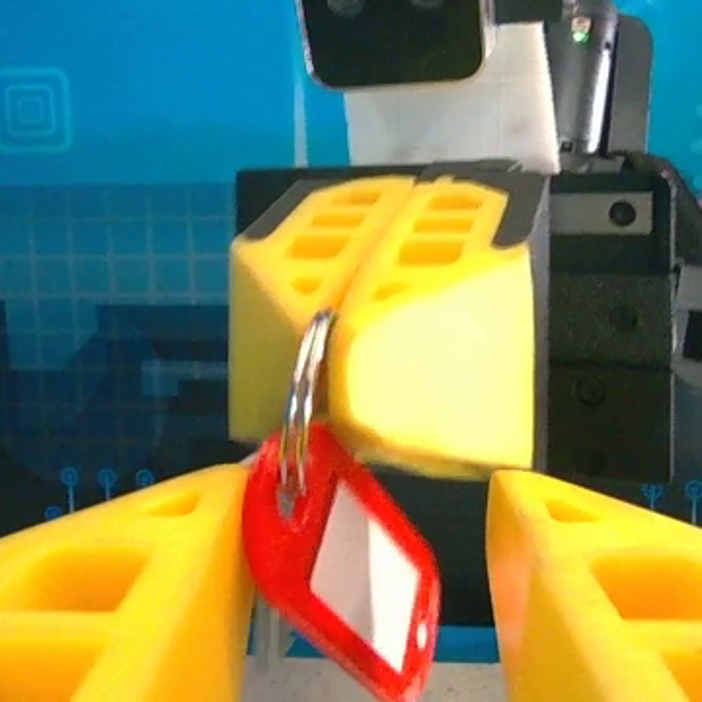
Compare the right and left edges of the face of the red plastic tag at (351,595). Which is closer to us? the left edge
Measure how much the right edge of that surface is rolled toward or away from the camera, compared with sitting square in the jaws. 53° away from the camera
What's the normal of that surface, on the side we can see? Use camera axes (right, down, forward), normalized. x=0.78, y=-0.03, z=-0.63
